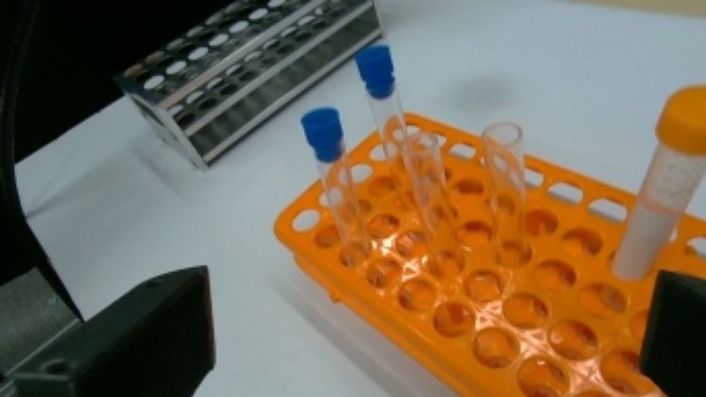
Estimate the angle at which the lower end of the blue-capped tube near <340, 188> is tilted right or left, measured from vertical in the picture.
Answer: 16° right
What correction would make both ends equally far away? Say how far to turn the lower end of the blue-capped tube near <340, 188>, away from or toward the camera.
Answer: turn it 37° toward the camera
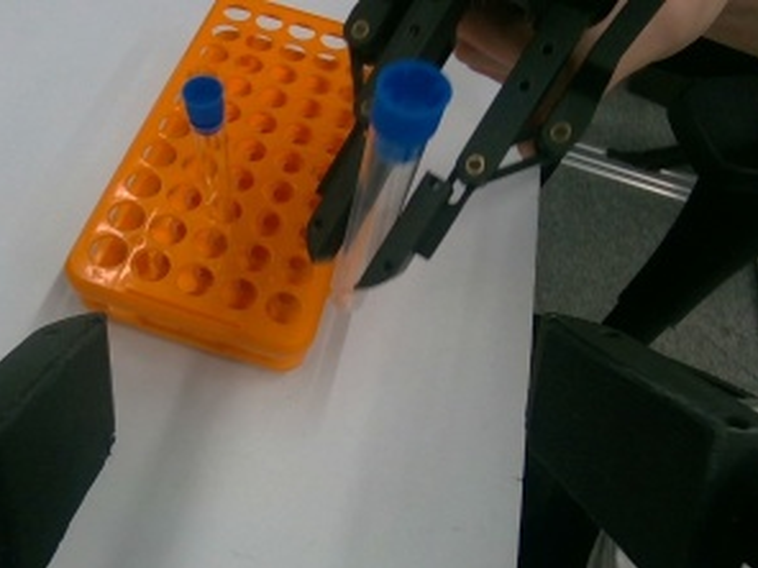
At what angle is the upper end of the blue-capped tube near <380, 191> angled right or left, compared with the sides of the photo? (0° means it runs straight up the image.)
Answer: 19° right
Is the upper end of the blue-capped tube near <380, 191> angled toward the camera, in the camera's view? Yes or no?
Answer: yes
